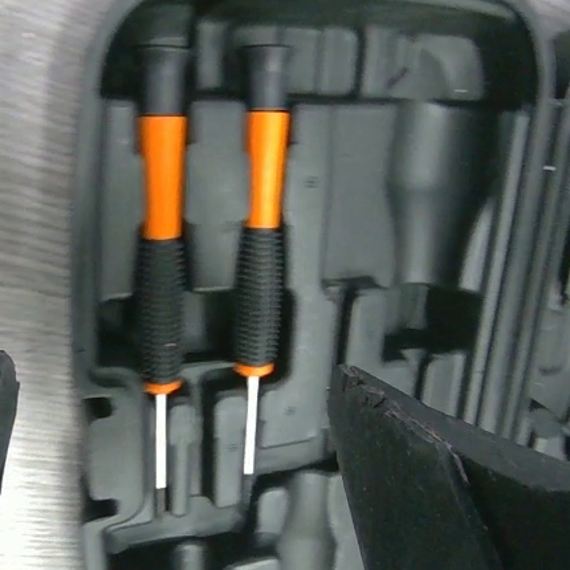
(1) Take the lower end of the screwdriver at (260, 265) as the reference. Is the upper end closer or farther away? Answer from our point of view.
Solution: closer
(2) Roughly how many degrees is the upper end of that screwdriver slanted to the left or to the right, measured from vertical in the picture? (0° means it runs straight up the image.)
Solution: 3° to the right
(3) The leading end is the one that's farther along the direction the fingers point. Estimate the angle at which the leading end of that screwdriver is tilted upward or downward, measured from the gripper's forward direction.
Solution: 58° upward
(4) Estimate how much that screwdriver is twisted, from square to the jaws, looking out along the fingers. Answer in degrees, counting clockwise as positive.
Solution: 1
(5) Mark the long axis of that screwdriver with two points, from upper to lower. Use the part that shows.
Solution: (271, 45) and (248, 475)
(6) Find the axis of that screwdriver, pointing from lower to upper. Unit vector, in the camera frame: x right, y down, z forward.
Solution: x=0.06, y=-0.96, z=-0.27
